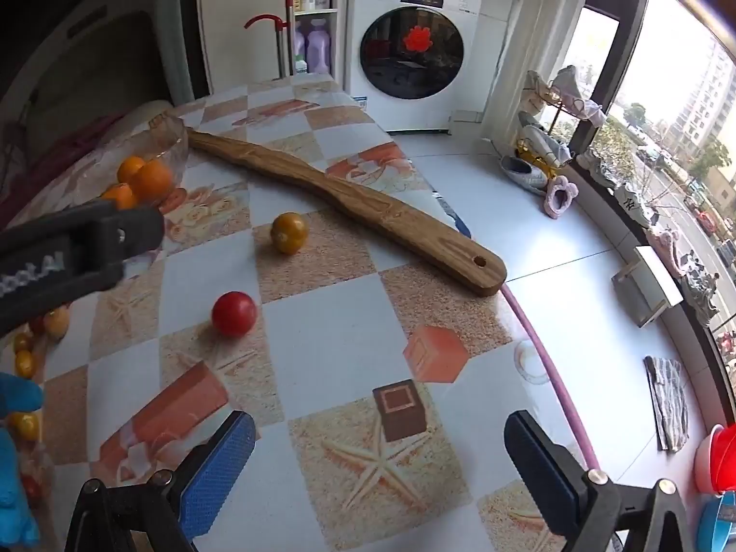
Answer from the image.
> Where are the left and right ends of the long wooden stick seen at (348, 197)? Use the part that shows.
(185, 136) and (502, 283)
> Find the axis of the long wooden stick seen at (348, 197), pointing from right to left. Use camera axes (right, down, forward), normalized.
(-0.80, -0.50, 0.34)
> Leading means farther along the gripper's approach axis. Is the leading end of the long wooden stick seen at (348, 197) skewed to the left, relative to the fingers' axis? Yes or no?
yes
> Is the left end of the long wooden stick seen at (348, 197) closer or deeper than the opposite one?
deeper
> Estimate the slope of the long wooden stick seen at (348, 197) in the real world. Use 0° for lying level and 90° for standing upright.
0 degrees
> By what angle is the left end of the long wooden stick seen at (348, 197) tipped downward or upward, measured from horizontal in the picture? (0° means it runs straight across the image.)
up by 25 degrees
